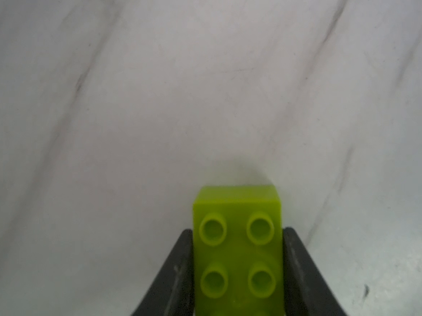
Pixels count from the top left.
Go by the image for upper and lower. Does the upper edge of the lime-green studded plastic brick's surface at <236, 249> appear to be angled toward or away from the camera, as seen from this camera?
Toward.
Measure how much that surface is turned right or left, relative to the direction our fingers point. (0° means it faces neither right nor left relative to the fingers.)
1° left.
